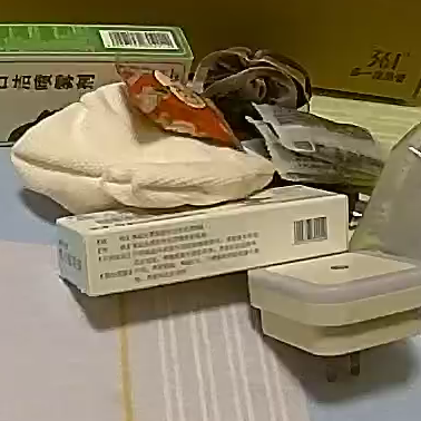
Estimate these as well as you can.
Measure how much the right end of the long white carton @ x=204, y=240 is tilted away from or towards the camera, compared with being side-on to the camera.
27 degrees away
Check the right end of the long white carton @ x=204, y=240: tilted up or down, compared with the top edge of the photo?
up
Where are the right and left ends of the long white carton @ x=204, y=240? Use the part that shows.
x=349, y=214 and x=59, y=266
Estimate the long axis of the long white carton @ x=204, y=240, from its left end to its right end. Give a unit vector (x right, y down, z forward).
x=0.88, y=-0.15, z=0.45
